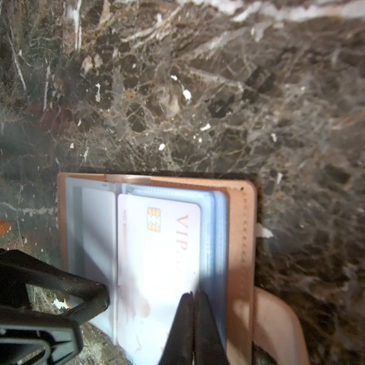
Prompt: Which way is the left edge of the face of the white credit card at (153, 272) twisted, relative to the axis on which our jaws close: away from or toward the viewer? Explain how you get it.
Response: Normal (right, down, forward): [-0.57, 0.05, -0.82]
Line between the fingertips: [1.00, 0.00, -0.04]
Result: away

